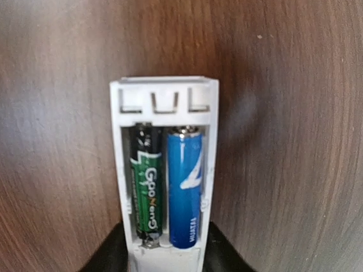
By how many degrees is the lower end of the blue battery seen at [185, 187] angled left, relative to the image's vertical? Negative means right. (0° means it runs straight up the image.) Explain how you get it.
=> Ends: lower [183, 248]; upper [185, 126]
Result: 1
